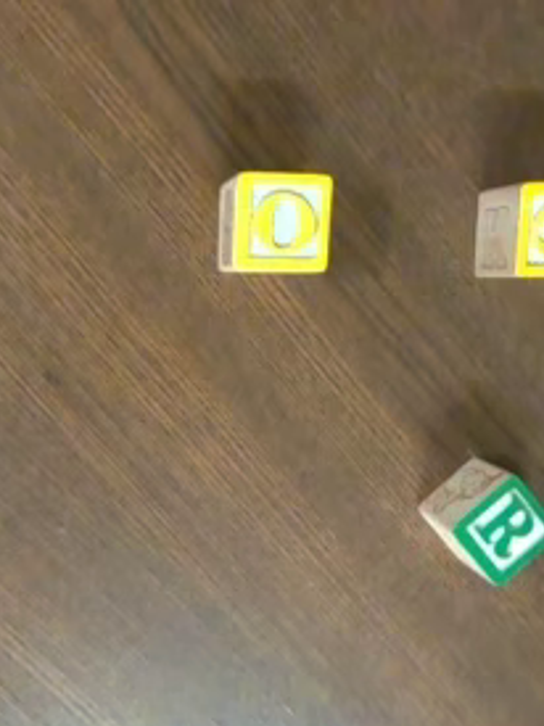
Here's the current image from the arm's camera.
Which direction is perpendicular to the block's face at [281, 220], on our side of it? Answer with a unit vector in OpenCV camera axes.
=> (0.22, 0.11, -0.97)
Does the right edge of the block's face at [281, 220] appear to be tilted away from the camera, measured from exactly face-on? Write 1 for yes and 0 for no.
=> 1
